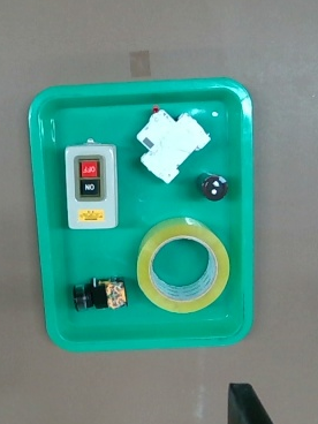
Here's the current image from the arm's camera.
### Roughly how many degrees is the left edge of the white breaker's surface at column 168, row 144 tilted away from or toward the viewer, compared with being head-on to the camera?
4° toward the viewer

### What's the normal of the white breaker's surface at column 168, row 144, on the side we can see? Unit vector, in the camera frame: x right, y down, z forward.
(0.05, 0.15, -0.99)

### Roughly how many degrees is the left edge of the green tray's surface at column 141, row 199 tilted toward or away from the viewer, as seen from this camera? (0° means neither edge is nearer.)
1° toward the viewer

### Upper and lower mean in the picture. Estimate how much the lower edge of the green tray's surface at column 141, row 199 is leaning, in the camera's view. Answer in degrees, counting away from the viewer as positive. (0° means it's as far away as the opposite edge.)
8

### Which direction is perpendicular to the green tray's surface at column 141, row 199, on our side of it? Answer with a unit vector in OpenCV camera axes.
(0.05, 0.16, -0.98)

